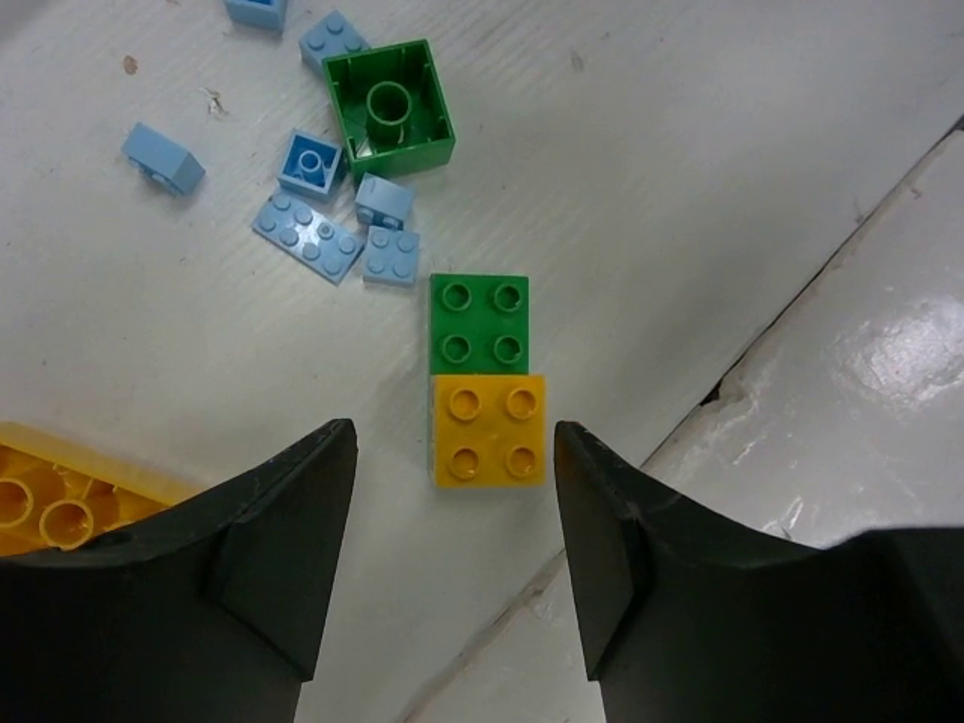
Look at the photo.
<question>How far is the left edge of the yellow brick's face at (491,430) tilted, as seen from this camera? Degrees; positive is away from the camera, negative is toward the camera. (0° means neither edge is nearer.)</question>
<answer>-8</answer>
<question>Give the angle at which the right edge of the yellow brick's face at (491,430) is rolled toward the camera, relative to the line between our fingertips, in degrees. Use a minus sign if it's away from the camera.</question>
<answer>-8</answer>
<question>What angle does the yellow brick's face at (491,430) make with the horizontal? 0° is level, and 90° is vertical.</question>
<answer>2°</answer>
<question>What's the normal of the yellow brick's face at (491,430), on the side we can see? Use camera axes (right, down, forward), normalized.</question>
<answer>x=0.12, y=-0.02, z=-0.99</answer>
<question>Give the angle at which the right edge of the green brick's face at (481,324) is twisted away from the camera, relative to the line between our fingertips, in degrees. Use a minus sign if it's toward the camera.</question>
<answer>8</answer>
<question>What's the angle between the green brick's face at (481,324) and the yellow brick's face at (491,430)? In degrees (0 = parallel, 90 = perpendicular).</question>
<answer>3°</answer>
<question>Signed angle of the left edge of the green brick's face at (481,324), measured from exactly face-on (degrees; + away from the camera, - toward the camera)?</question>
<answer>-7</answer>
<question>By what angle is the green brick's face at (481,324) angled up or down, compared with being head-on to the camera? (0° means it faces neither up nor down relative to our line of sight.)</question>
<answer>8° up</answer>
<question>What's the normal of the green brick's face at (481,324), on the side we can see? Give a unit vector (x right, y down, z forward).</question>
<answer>x=0.12, y=-0.08, z=-0.99</answer>
